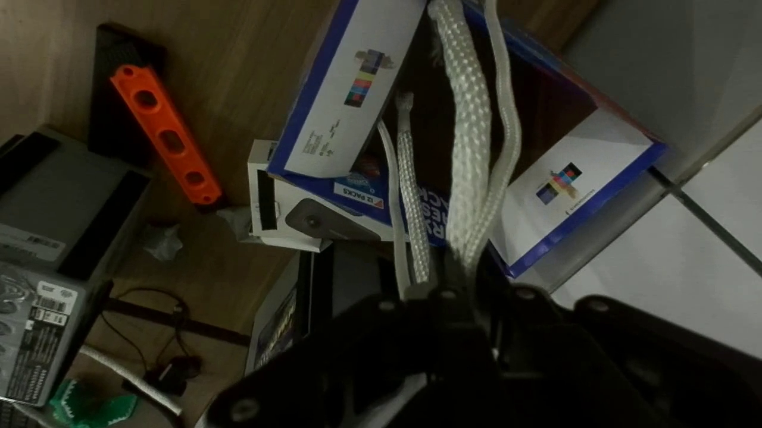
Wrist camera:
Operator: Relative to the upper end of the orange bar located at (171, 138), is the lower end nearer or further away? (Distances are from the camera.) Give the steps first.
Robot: Ends: lower (211, 204); upper (126, 63)
Axis, upper to lower (right, down, forward): [0.19, 0.73, 0.66]
Result: Further away.
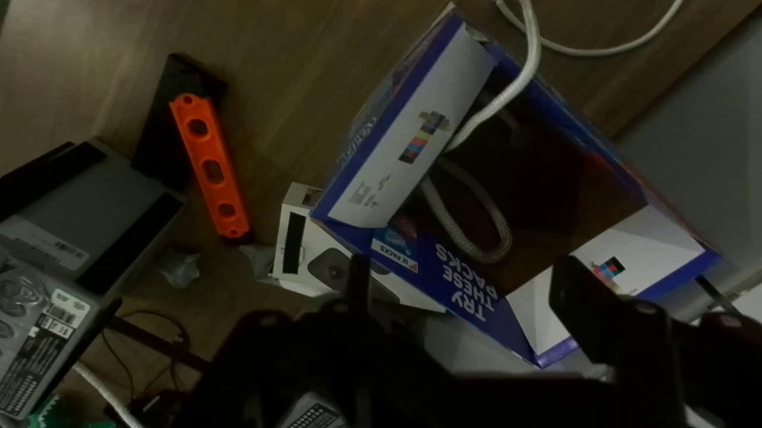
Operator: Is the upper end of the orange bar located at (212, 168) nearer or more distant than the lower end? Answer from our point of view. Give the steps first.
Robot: Ends: upper (186, 93); lower (237, 238)
Axis, lower to upper (right, down, forward): [-0.09, -0.82, -0.56]
Result: Nearer.
